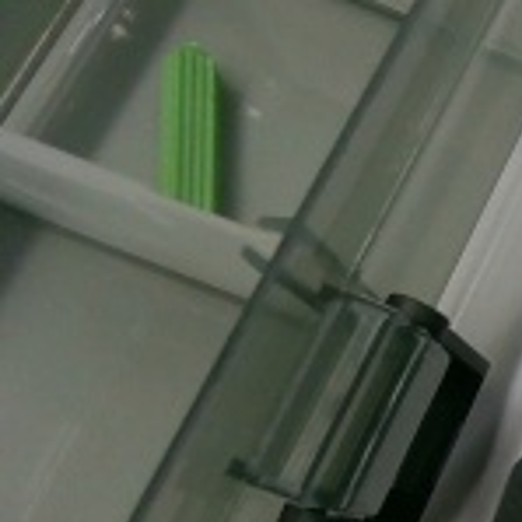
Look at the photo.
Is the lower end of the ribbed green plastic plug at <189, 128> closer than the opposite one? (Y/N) Y
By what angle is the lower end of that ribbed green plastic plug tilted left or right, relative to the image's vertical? Left by 2°.
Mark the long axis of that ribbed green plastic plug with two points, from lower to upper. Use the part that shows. <186, 208> and <191, 43>
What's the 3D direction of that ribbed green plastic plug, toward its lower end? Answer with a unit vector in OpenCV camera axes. [-0.06, 0.94, -0.33]
